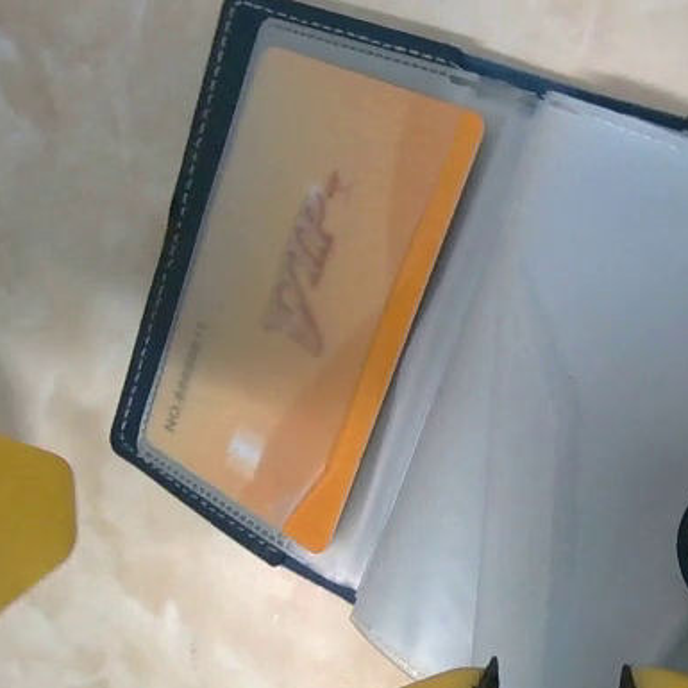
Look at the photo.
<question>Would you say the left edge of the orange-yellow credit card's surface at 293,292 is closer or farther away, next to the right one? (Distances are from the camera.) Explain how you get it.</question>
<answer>Normal (right, down, forward): (-0.66, -0.09, -0.75)
Result: Farther away</answer>
